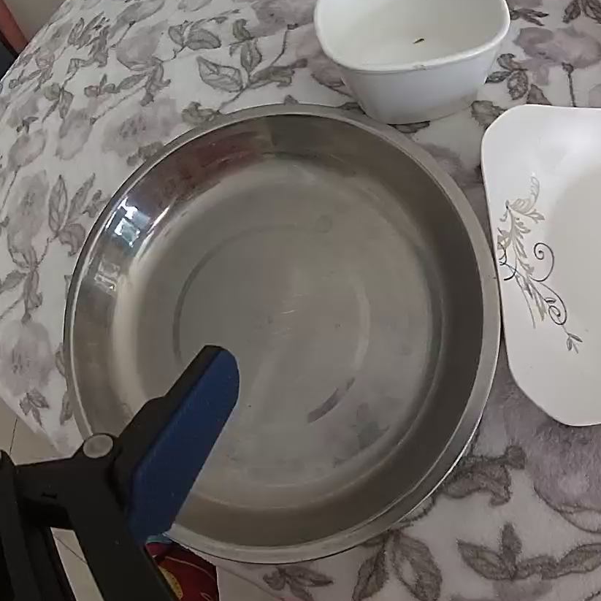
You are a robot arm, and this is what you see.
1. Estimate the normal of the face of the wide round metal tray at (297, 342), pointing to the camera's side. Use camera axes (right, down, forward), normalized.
[-0.30, -0.29, -0.91]
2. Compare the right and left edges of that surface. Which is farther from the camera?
left
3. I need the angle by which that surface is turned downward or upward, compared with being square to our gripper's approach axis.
42 deg up
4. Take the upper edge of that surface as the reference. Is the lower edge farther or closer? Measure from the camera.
closer
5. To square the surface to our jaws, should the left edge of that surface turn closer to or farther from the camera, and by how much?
turn it 3 deg closer to the camera
